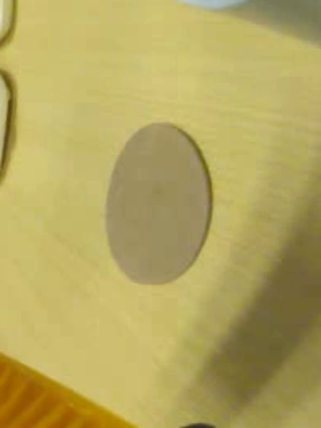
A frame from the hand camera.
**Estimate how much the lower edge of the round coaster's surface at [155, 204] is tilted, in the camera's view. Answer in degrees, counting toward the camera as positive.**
6

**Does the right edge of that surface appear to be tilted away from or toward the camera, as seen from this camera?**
toward

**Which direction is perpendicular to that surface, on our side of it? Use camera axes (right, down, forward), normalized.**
x=-0.81, y=-0.05, z=-0.59

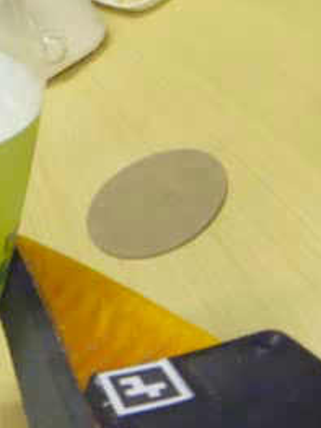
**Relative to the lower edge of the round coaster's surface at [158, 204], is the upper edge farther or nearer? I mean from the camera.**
farther

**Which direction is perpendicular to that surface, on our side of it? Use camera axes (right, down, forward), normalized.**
x=-0.31, y=-0.62, z=-0.72

